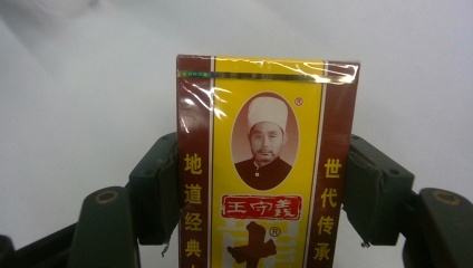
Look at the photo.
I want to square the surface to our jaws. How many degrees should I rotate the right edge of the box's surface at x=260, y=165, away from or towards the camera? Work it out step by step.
Normal (right, down, forward): (-0.01, 0.18, -0.98)
Line between the fingertips: (1.00, 0.01, 0.01)
Result: Turn it 1° away from the camera.
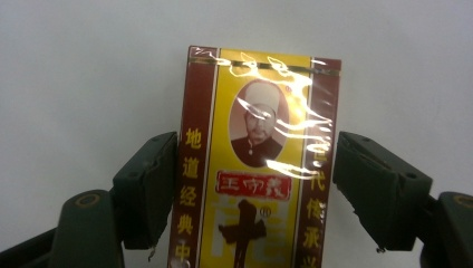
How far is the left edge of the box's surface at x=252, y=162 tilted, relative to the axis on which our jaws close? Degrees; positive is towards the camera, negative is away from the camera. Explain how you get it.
Normal (right, down, forward): (-0.03, 0.01, -1.00)
Line between the fingertips: (1.00, 0.01, 0.01)
Result: -2
